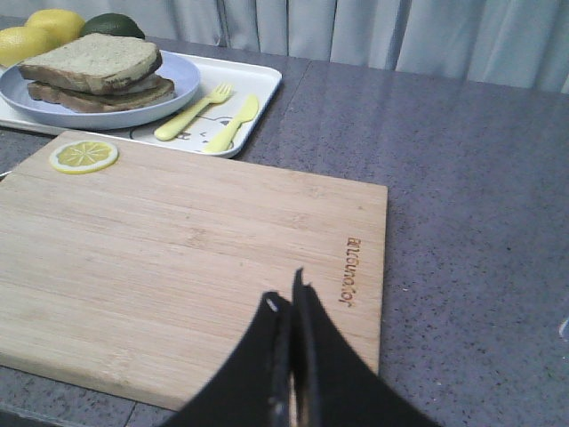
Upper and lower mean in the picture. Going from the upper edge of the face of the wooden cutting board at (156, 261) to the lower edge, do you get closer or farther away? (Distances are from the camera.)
Closer
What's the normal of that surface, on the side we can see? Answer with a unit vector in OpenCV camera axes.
[0.07, -0.78, -0.62]
